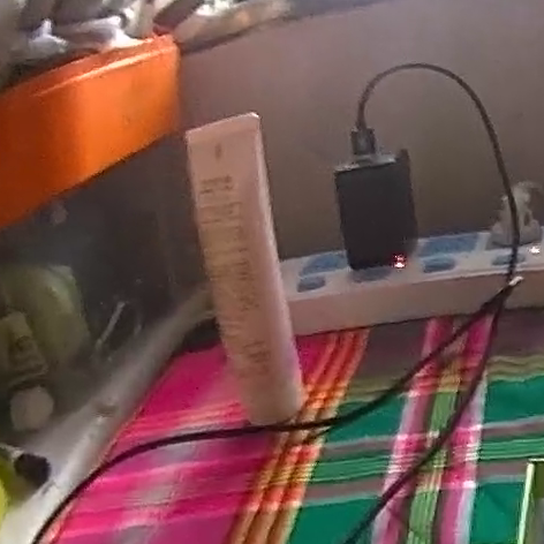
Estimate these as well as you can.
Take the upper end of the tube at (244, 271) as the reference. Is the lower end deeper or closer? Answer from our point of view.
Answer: deeper
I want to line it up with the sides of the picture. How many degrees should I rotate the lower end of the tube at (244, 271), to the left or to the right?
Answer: turn it 10 degrees to the left
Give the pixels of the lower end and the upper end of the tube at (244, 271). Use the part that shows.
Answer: (278, 423) and (225, 118)
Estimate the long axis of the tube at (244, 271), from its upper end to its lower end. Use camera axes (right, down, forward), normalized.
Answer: x=0.22, y=0.95, z=0.20
